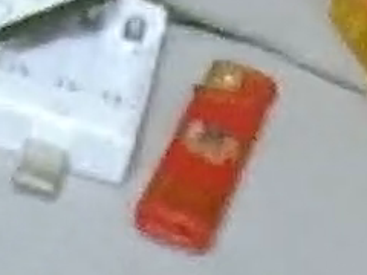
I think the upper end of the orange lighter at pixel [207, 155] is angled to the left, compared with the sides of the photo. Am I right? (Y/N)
N
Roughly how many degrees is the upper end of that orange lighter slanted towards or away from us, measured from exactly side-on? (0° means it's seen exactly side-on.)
away by 50 degrees
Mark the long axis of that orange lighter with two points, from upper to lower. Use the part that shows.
[247, 65] and [167, 245]
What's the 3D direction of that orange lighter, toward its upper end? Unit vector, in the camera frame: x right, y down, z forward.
(0.28, -0.58, 0.77)
